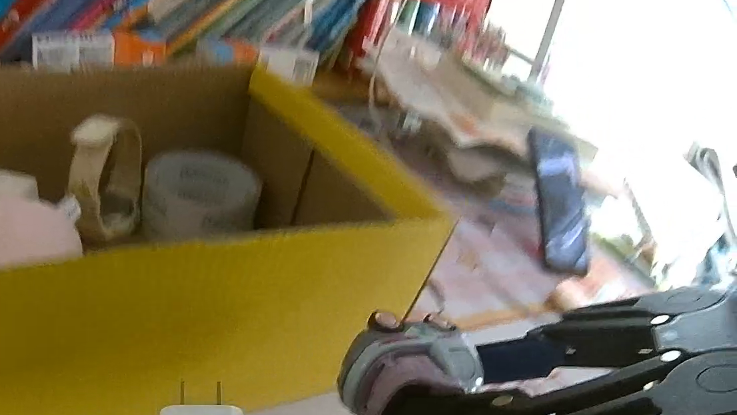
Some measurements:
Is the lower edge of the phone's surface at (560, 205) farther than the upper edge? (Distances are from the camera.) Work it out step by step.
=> Normal (right, down, forward): (0.36, -0.28, -0.89)
Result: nope
